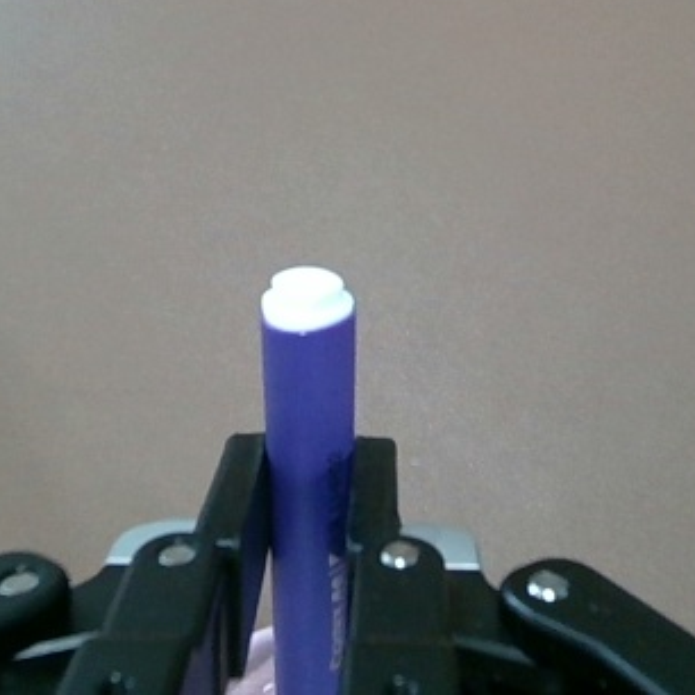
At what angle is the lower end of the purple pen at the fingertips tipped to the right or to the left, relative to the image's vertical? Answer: 0 degrees.
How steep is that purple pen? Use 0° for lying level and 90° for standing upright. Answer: 47 degrees.
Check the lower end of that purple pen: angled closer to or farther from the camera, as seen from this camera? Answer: Farther.
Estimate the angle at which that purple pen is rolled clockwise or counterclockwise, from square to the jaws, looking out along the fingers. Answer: 2 degrees CW.
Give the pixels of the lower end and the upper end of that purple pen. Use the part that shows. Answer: (309, 694) and (308, 268)
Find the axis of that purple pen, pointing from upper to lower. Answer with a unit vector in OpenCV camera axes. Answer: x=-0.01, y=0.88, z=0.47
